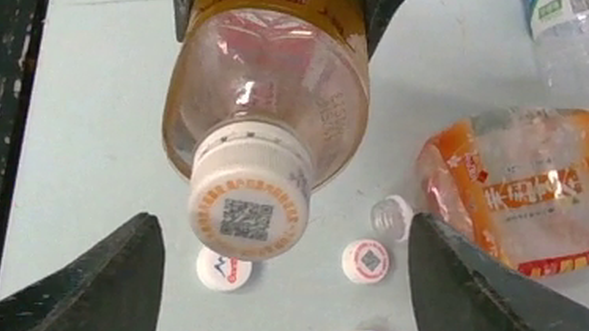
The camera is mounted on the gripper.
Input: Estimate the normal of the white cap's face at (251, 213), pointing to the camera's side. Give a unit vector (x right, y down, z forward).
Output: [-0.03, 0.58, -0.81]
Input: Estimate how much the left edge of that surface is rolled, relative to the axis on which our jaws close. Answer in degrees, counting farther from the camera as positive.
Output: 2
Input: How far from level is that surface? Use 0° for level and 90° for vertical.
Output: 55°.
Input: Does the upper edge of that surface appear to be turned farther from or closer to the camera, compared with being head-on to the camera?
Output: Closer.
